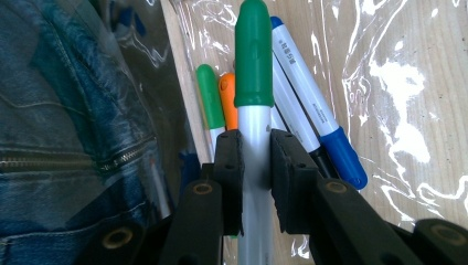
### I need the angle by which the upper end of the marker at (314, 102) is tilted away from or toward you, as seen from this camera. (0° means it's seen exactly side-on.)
Toward by 3 deg.

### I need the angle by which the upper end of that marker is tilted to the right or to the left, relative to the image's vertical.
Left by 28 deg.

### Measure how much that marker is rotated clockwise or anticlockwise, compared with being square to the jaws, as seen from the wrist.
Anticlockwise by 30 deg.

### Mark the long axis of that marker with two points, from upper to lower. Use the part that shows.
(269, 19) and (359, 188)

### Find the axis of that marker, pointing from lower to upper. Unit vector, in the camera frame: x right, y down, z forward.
(-0.47, -0.88, 0.00)

